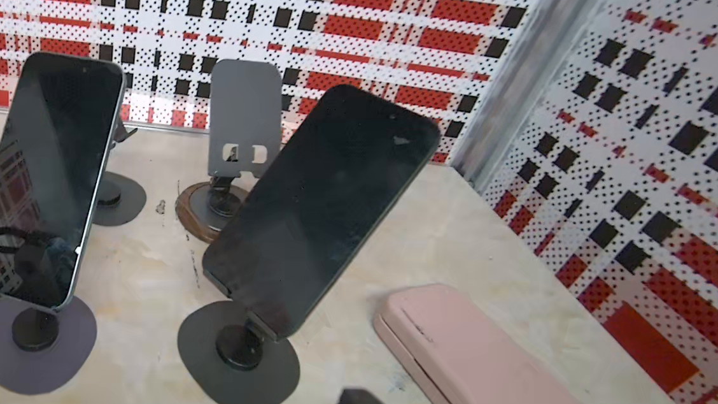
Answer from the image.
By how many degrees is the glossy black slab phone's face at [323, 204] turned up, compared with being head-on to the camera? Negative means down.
18

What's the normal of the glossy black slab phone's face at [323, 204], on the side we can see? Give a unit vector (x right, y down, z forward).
[-0.06, -0.32, -0.95]

